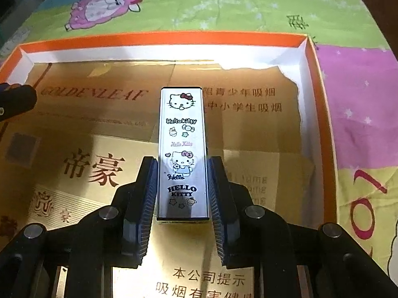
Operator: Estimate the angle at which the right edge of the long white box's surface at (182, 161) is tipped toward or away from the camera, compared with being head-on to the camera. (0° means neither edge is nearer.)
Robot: toward the camera by 5 deg
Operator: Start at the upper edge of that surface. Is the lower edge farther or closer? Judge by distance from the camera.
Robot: closer
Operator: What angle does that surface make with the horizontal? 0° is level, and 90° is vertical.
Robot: 6 deg
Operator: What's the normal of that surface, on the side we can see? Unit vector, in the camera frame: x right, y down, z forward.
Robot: [-0.03, -0.39, -0.92]
